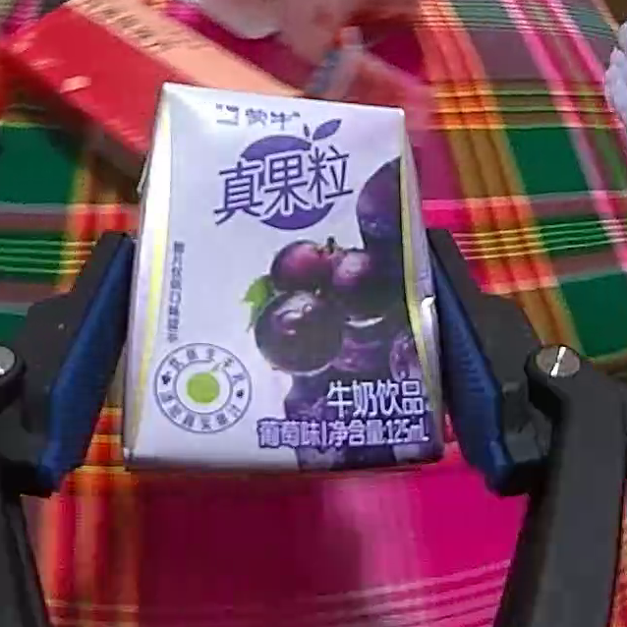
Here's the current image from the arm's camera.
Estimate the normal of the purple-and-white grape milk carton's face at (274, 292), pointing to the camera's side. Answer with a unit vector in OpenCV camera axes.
(0.25, -0.30, -0.92)
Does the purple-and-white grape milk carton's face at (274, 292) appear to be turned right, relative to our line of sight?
Yes
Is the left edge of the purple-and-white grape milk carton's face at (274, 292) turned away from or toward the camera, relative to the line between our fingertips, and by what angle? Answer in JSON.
{"direction": "toward", "degrees": 10}
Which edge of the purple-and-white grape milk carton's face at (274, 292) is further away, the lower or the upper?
The upper edge
